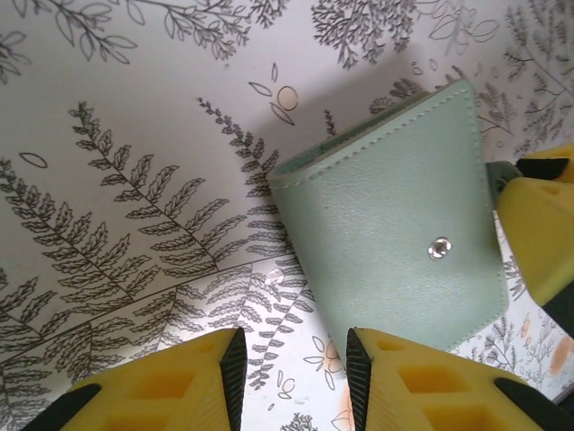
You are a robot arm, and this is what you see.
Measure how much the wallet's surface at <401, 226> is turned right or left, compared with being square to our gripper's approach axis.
Right by 20°
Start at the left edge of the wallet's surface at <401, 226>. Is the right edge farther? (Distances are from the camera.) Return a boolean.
True
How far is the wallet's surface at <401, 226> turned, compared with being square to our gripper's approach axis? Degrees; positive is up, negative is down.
7
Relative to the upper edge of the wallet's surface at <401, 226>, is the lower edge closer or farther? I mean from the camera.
Farther
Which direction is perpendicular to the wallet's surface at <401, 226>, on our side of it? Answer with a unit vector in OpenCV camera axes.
(0.32, 0.29, -0.90)
